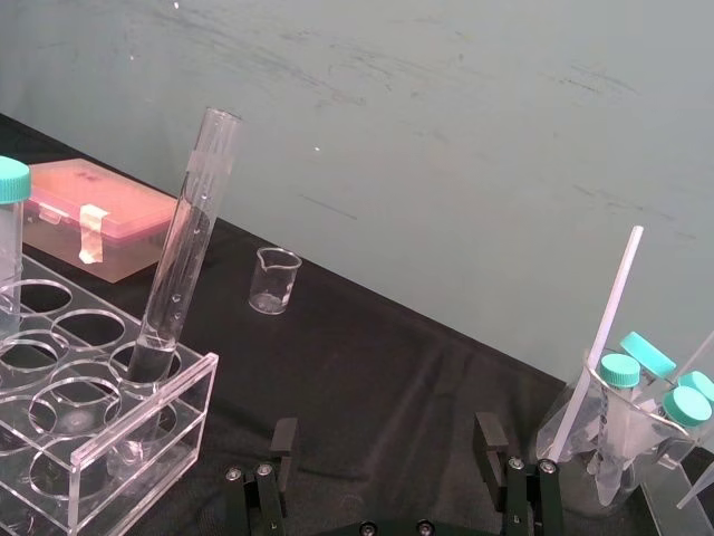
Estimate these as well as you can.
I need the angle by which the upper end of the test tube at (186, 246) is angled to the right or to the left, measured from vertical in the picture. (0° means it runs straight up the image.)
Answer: 16 degrees to the right
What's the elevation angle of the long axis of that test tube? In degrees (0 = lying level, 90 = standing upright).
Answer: 77 degrees
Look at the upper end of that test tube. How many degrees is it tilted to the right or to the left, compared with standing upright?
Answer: 7 degrees to the right
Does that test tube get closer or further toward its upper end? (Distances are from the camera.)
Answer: Closer
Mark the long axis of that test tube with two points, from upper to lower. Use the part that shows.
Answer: (226, 112) and (146, 383)
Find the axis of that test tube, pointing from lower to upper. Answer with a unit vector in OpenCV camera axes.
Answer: [0.36, -0.91, -0.22]
